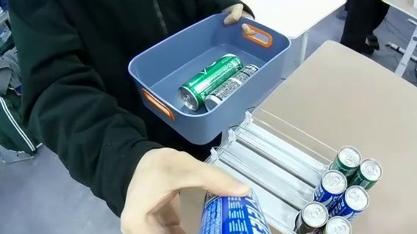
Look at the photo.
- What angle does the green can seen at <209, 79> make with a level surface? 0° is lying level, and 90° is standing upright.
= 0 degrees.
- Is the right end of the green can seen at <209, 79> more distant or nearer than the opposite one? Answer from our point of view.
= More distant.
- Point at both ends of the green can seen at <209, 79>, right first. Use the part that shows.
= <237, 56> and <183, 102>
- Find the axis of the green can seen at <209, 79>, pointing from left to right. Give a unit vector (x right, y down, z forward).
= x=0.64, y=-0.64, z=0.42
